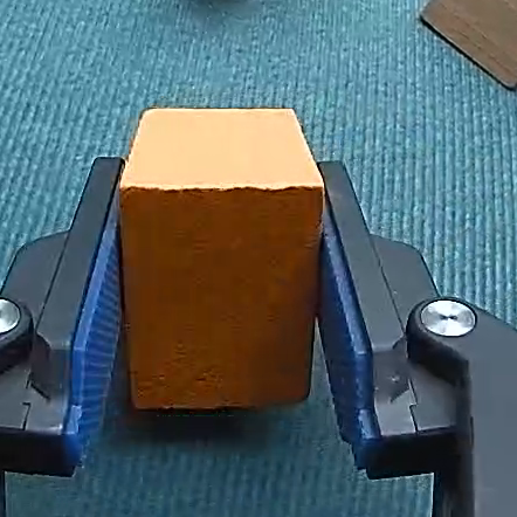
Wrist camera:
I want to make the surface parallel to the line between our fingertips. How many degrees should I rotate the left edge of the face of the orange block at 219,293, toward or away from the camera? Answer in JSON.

{"turn": "away", "degrees": 1}

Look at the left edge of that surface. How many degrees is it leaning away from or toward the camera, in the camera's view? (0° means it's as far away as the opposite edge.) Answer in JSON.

{"direction": "toward", "degrees": 2}

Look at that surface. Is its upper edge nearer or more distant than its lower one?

Nearer.

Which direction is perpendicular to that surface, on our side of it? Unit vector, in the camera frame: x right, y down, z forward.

(0.08, 0.47, -0.88)

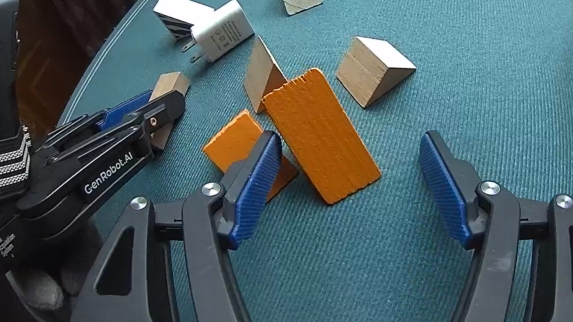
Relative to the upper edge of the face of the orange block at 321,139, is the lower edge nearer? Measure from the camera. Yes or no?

No.

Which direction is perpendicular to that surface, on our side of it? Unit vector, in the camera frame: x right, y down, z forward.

(0.02, 0.28, -0.96)

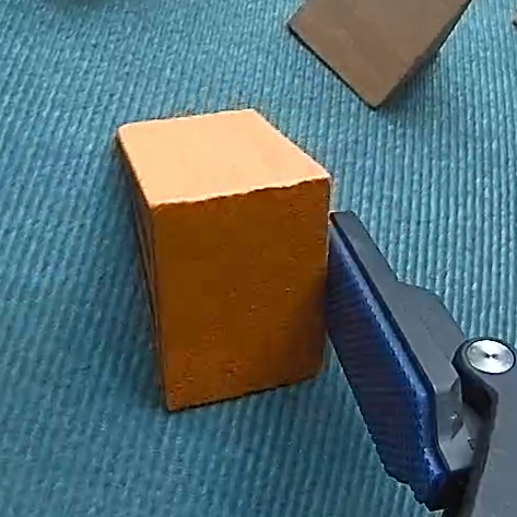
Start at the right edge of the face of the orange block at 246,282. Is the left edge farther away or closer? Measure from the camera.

Closer.

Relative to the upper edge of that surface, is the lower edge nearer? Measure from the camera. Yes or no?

No.

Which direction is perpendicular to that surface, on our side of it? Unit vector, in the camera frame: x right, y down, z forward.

(0.33, 0.47, -0.82)

